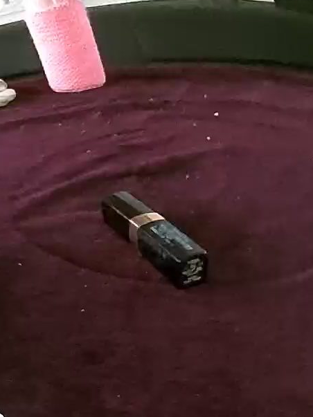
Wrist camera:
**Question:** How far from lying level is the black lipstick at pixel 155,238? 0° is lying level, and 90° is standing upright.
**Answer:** 1 degree

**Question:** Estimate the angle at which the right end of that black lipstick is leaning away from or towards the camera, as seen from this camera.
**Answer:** 46 degrees towards the camera

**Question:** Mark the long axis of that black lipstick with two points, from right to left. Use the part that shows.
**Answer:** 203,282 and 105,197

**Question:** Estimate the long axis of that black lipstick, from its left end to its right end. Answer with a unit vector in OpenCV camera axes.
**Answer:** [0.55, 0.40, -0.74]

